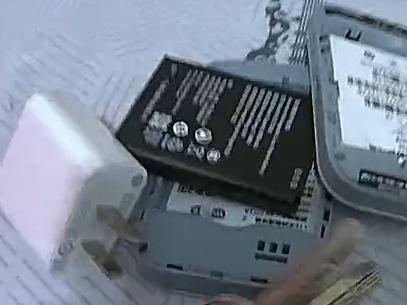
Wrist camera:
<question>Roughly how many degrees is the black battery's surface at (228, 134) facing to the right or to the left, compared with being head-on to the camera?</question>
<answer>7 deg to the right</answer>
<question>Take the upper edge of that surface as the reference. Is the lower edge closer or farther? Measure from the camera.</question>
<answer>closer</answer>
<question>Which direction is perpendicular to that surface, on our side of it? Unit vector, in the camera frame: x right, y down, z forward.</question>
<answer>x=0.06, y=-0.65, z=-0.76</answer>
